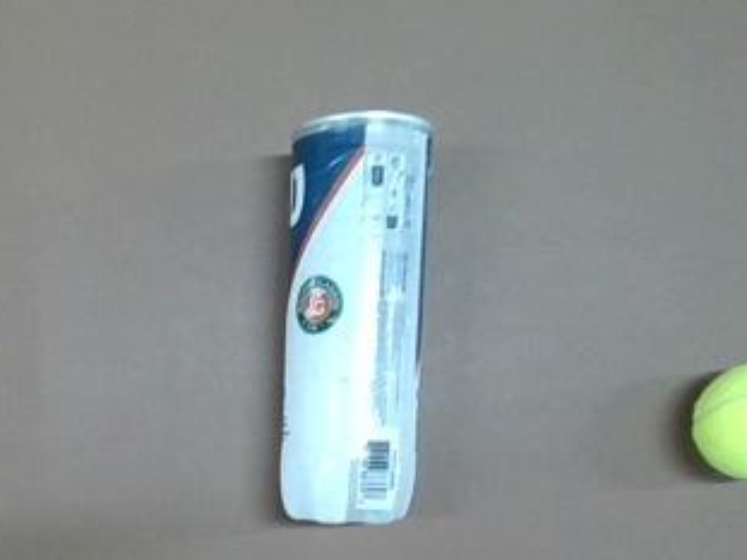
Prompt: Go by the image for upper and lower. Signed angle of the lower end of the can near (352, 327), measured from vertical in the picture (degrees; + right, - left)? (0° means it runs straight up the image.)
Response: -3

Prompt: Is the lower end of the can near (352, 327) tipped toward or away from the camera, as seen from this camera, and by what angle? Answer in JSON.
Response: {"direction": "toward", "degrees": 5}

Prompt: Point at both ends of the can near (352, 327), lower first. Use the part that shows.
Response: (341, 522) and (364, 112)

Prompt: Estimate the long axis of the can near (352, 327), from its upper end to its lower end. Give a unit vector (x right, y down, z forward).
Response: (-0.03, 0.99, -0.13)

